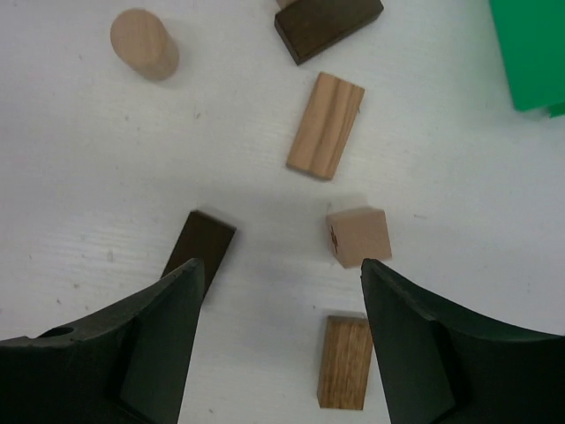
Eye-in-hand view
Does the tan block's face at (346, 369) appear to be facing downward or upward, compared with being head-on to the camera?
Downward.
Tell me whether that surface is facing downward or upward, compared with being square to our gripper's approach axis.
Upward.
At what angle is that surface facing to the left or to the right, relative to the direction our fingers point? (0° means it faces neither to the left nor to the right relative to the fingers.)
To the right by 5 degrees.
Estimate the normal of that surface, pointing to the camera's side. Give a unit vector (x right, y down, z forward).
x=0.04, y=0.08, z=-1.00
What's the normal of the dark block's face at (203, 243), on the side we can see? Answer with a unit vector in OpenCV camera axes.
x=0.09, y=0.09, z=-0.99
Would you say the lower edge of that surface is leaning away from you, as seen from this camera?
Yes.
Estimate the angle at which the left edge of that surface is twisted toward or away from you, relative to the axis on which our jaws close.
Toward me by 6 degrees.
